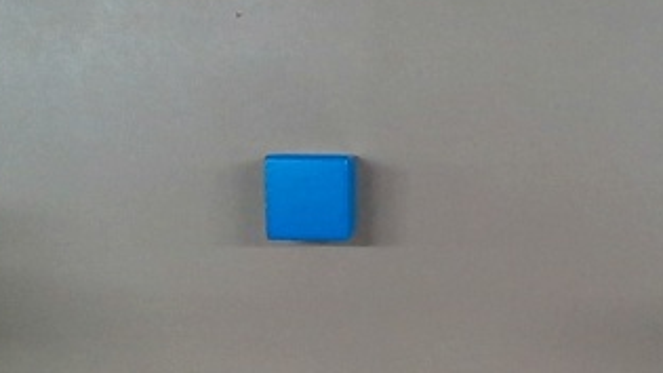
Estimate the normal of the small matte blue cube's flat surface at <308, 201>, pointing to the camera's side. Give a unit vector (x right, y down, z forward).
[-0.05, 0.07, -1.00]
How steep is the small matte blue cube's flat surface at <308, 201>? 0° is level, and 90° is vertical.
4°
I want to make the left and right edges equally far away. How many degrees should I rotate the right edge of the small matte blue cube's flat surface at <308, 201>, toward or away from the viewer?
Turn it 5° away from the viewer
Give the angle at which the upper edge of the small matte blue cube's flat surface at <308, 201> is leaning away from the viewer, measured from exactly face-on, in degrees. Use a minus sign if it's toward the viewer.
-5
